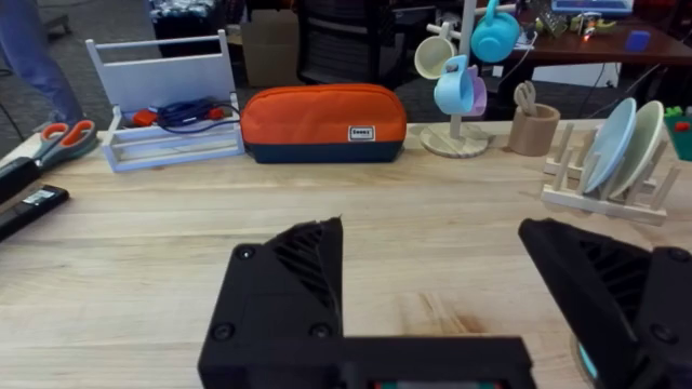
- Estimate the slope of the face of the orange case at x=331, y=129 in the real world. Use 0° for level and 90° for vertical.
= 72°.
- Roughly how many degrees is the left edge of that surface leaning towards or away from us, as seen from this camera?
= 1° towards us.
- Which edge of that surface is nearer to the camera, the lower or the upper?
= The upper edge.
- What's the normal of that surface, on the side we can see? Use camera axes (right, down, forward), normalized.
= (0.05, 0.32, -0.95)
